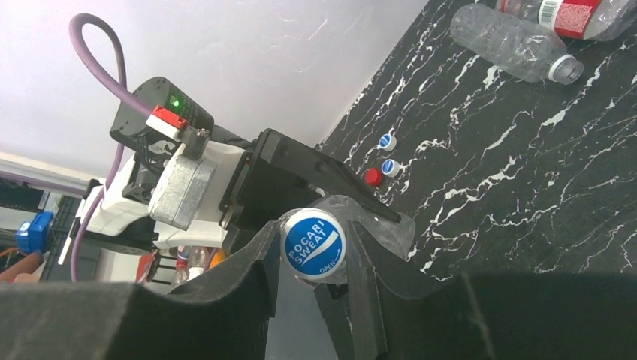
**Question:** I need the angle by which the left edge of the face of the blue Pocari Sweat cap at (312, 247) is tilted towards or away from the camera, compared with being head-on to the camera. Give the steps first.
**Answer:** Normal (right, down, forward): (0.00, 0.03, -1.00)
Result: away by 1 deg

